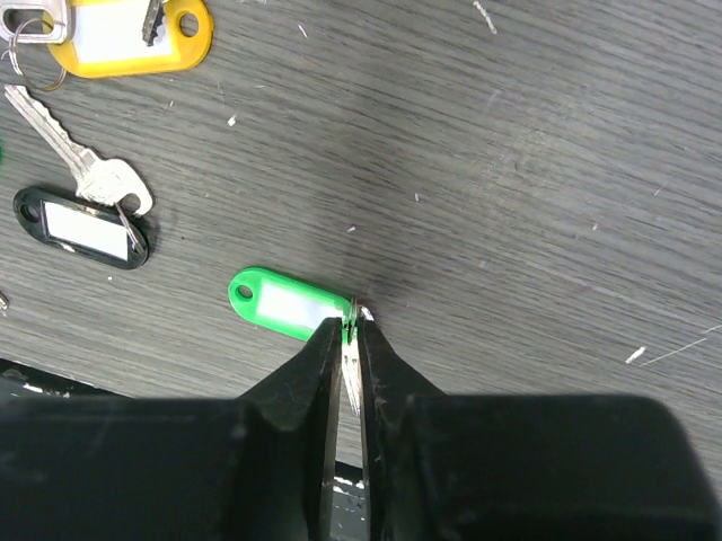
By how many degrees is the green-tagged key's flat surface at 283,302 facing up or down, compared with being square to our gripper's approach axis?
Up by 25 deg

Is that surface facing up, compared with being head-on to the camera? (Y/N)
N

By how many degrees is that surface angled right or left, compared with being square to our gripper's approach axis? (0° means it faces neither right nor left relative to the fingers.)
Left by 7 deg

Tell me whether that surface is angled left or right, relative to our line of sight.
Left

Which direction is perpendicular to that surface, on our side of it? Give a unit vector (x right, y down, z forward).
x=-0.10, y=0.41, z=-0.91

